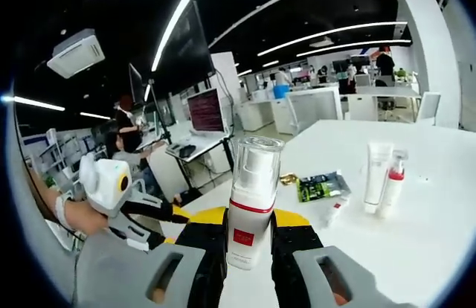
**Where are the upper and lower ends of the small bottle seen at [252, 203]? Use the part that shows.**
[262, 137] and [240, 268]

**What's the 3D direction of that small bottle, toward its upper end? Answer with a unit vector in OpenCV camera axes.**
(0.11, -0.95, -0.29)

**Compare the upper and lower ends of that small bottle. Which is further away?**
Lower

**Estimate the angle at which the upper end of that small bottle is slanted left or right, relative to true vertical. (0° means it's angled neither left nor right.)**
Right by 22°

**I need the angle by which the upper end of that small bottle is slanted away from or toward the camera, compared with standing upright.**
Away by 1°

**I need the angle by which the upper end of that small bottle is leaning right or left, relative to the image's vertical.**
Right by 10°

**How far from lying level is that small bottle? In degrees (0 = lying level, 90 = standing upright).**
68°

